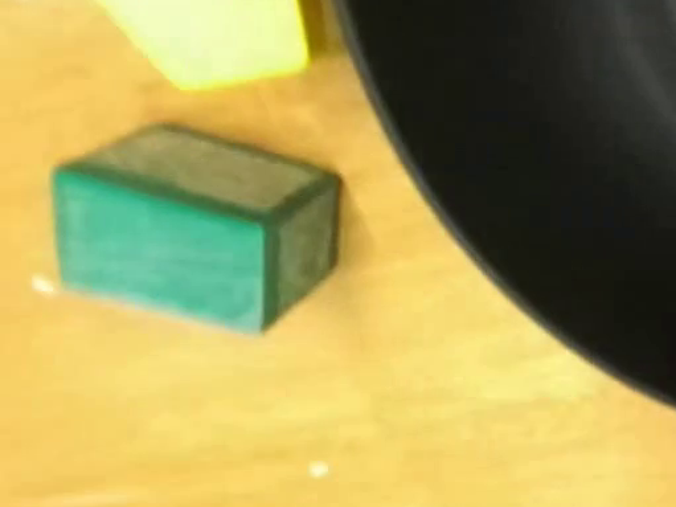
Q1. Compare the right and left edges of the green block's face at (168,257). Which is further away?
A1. The left edge.

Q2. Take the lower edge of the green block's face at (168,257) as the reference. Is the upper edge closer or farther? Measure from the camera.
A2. Closer.

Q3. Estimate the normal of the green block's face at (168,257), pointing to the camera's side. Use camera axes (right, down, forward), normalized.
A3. [-0.39, 0.37, -0.84]

